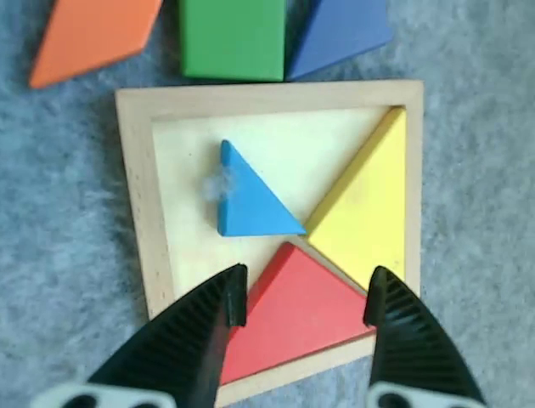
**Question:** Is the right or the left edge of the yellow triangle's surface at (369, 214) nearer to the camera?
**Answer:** the left edge

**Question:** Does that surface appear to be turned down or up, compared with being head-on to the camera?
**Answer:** down

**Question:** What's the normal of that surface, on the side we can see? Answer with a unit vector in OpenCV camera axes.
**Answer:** x=0.41, y=0.19, z=-0.89

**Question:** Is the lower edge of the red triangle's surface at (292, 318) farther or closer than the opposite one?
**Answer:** farther

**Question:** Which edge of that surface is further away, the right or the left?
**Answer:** the right edge

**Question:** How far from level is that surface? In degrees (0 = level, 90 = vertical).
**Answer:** 1°

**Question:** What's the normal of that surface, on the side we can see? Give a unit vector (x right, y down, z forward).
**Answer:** x=0.40, y=0.20, z=-0.89

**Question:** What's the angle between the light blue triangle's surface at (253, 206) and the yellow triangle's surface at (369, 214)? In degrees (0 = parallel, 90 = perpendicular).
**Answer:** 1°

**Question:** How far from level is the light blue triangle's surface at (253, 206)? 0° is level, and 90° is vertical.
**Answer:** 1°

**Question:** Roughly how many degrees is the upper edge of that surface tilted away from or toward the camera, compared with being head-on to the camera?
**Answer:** 11° toward the camera

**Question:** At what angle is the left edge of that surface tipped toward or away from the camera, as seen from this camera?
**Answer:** 22° toward the camera

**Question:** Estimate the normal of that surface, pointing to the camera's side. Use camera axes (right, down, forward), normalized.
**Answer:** x=0.40, y=0.17, z=-0.90

